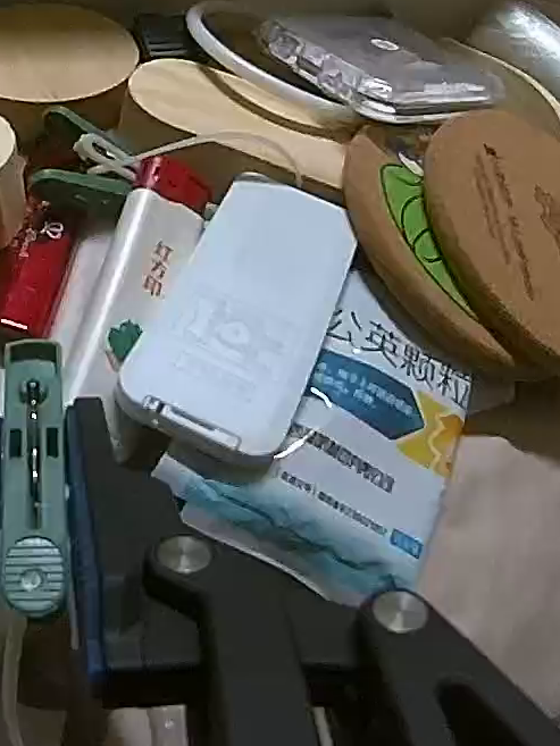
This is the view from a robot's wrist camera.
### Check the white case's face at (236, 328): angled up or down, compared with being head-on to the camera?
Up.

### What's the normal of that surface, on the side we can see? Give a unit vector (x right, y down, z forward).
[0.25, -0.54, -0.80]

